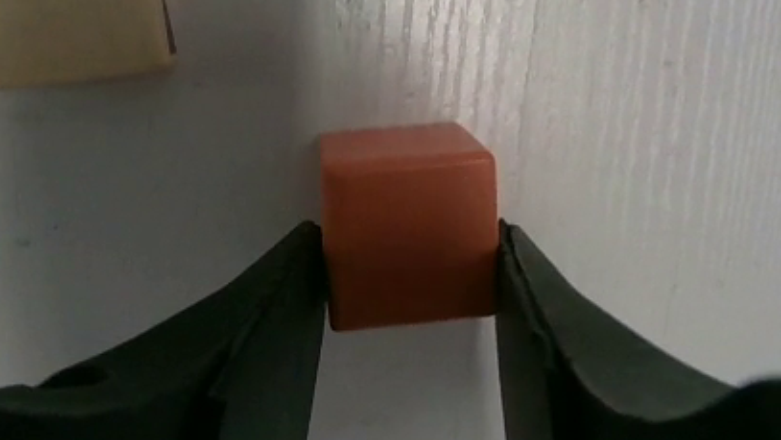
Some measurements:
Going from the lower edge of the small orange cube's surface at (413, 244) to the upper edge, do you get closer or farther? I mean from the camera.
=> Closer.
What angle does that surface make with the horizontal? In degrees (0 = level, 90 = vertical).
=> 3°.
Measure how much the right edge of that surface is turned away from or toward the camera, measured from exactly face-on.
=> Away by 6°.
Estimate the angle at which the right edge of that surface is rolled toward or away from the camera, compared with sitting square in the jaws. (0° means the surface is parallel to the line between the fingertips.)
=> Away by 8°.
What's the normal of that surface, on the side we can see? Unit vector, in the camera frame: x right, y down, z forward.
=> [0.07, 0.28, -0.96]
